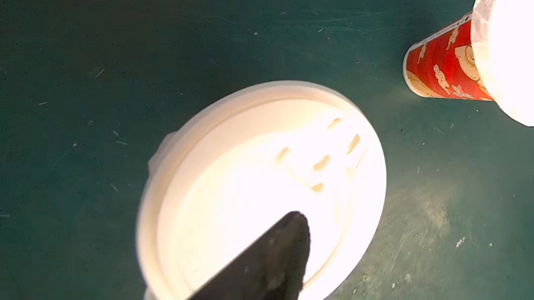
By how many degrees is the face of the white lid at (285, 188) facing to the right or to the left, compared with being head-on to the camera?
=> Right by 5°
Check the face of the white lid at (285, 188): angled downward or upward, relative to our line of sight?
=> Down
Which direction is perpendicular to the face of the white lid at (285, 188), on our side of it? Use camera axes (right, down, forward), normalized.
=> [0.04, 0.11, -0.99]
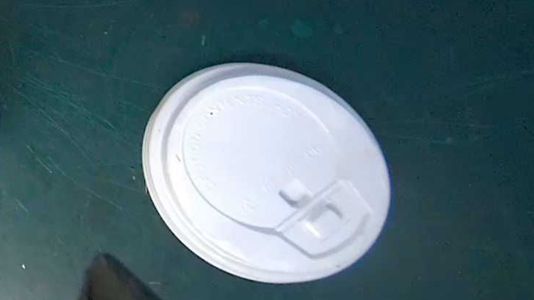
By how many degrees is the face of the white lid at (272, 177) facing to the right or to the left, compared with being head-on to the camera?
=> Right by 19°
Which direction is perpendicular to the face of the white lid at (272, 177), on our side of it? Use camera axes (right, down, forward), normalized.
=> [0.32, 0.03, -0.95]
